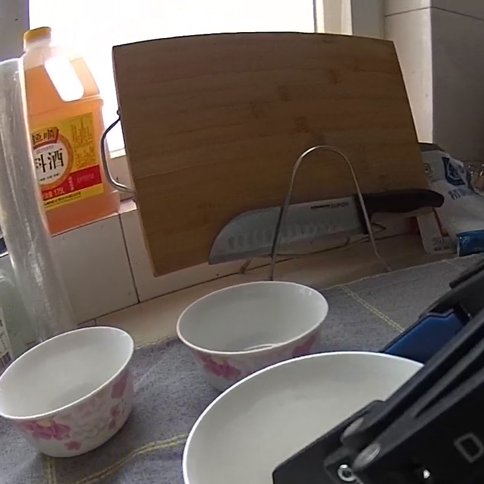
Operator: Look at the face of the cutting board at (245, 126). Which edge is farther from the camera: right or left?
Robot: Right.
